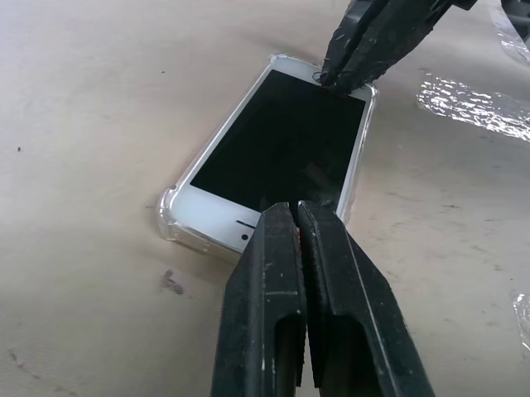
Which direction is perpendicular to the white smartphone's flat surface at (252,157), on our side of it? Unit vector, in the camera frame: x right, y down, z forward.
[0.17, -0.58, -0.80]
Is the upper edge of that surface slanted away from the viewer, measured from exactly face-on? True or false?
true
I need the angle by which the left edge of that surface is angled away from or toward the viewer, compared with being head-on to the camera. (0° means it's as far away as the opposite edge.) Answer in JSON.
{"direction": "toward", "degrees": 11}
